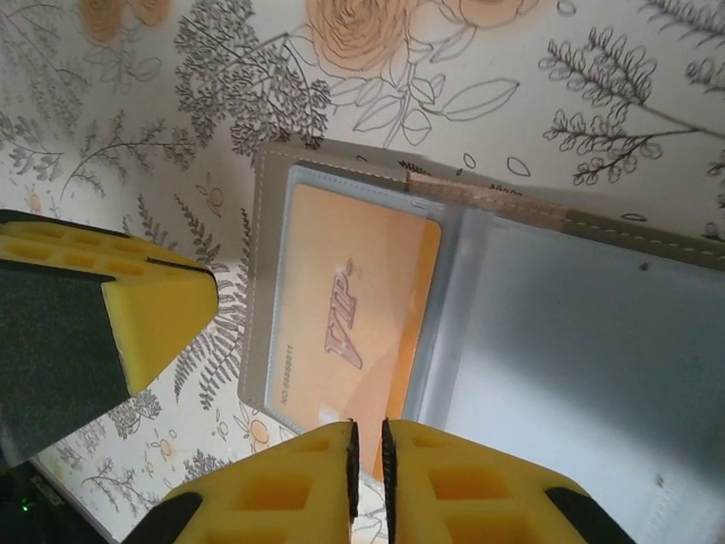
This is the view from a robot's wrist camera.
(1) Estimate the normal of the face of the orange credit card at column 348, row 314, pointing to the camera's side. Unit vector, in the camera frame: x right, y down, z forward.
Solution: (-0.60, 0.08, -0.80)
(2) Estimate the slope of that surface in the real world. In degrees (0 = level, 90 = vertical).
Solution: 5°
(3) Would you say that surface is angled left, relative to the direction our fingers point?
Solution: Yes
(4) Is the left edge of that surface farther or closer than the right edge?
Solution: Farther
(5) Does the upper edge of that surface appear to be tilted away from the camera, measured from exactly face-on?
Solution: No
